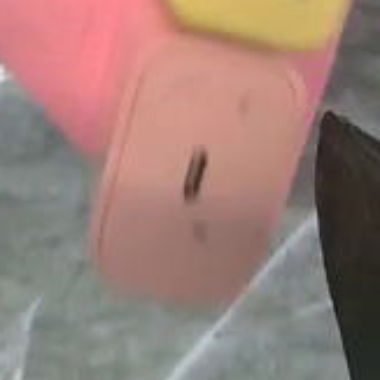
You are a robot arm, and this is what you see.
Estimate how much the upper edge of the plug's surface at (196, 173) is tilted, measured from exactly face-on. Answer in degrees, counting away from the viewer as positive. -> -21
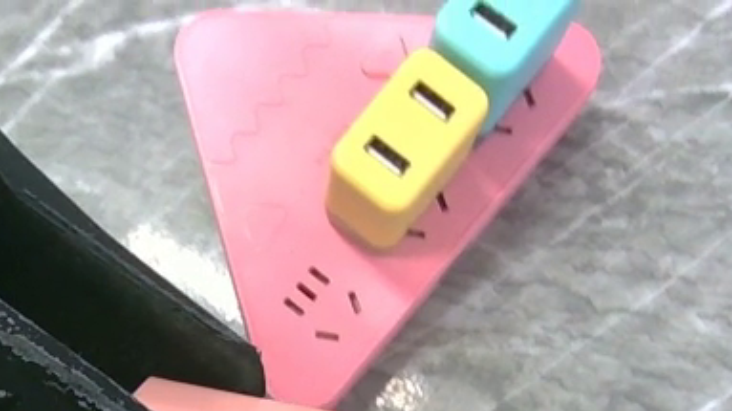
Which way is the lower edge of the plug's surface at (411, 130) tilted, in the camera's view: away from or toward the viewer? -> Toward
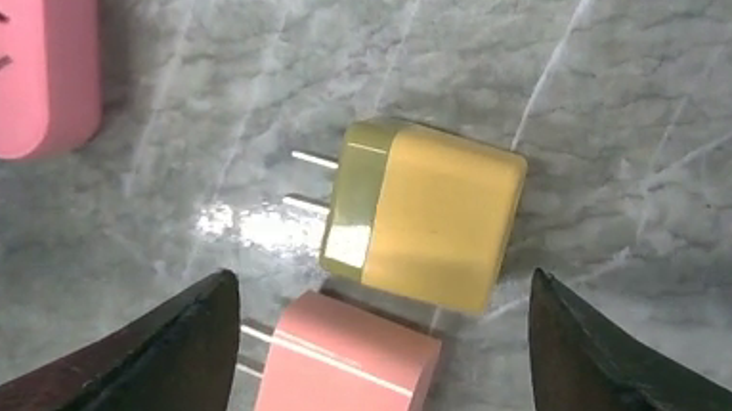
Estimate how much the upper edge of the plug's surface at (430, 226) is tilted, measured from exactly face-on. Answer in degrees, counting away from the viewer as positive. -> -14
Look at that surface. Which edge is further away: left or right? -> Left
